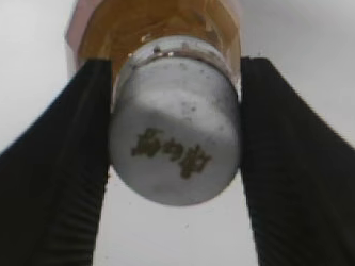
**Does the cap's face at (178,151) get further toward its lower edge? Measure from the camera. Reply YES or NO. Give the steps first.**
Normal (right, down, forward): x=-0.10, y=0.51, z=-0.85
Result: YES

